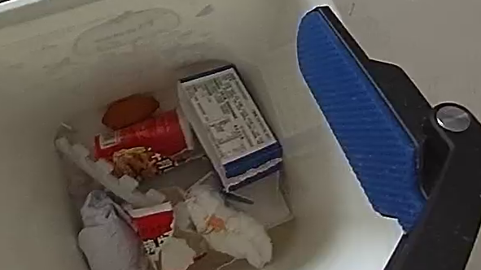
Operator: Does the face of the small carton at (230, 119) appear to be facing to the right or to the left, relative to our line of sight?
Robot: Right.
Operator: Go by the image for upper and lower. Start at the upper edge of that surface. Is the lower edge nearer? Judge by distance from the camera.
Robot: Yep.
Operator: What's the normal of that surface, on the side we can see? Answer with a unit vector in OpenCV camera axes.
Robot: x=0.27, y=-0.36, z=-0.89
